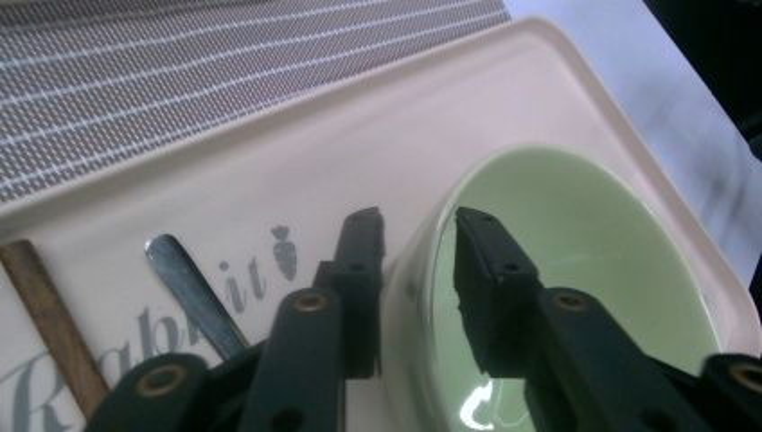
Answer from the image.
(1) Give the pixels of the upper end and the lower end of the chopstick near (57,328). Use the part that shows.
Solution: (10,243) and (101,410)
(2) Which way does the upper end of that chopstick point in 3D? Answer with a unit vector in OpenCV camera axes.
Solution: [-0.49, -0.87, 0.01]
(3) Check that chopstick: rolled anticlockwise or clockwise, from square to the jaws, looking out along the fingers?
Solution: anticlockwise
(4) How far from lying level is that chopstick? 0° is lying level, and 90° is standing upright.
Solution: 4 degrees
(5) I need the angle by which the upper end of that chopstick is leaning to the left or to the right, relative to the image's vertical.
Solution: 29 degrees left
